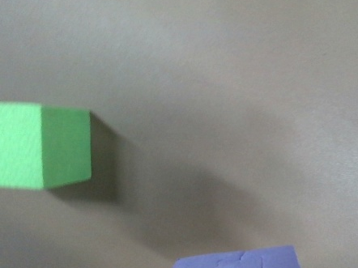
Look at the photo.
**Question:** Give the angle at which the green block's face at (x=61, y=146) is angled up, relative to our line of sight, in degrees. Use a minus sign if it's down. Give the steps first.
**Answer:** Normal (right, down, forward): (0.95, 0.02, -0.31)
Result: -1

